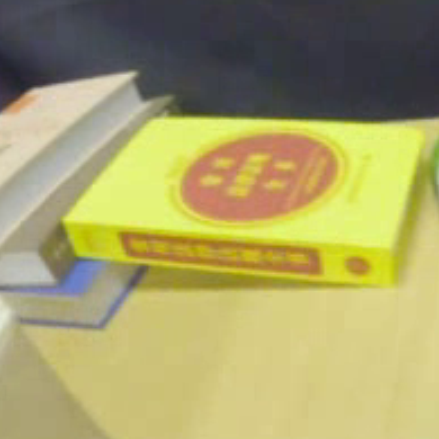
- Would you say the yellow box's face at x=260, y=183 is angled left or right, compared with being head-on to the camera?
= Left
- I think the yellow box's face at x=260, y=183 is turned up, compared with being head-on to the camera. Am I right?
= Yes
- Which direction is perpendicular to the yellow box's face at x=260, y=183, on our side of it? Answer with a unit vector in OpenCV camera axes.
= [-0.19, -0.77, -0.61]
